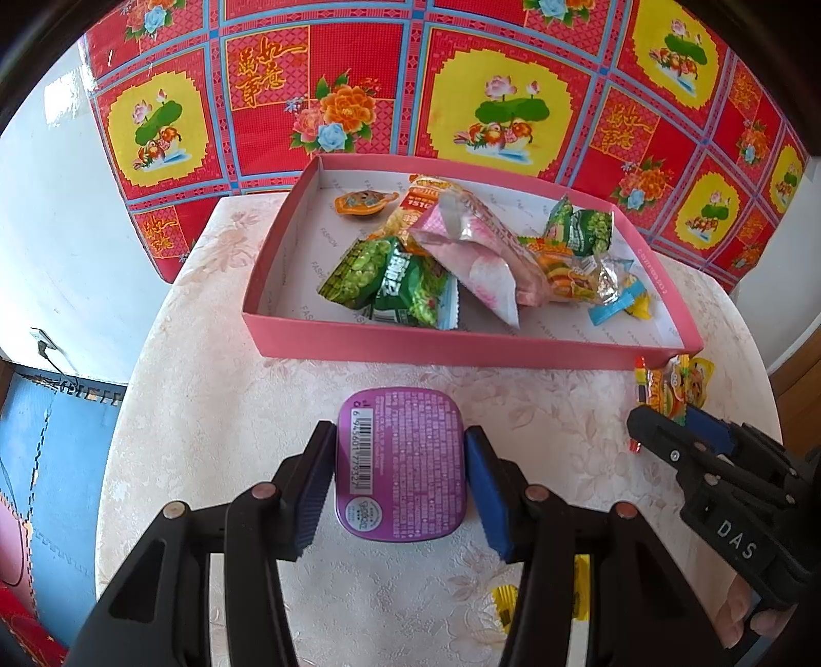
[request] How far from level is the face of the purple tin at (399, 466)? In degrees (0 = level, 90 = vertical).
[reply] 5°
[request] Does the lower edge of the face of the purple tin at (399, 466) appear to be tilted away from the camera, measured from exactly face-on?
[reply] no
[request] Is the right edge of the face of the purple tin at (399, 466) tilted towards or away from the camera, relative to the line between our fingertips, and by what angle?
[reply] away by 1°
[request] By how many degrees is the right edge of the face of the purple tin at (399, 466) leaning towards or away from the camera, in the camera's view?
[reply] away by 2°
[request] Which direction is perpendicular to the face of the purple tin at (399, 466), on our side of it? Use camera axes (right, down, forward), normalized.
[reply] [0.06, -0.54, -0.84]
